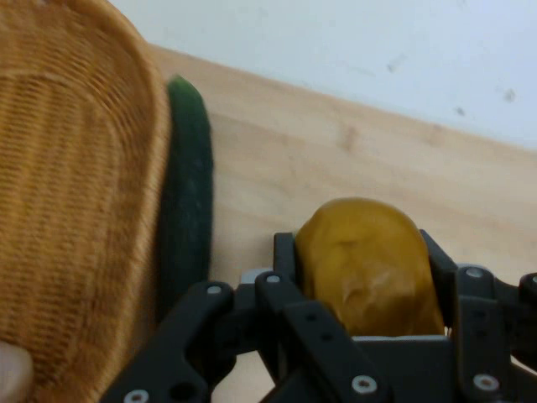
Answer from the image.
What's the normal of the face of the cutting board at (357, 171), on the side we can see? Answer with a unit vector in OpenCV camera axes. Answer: [0.04, -0.30, -0.95]
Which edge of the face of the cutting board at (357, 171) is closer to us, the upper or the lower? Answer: lower
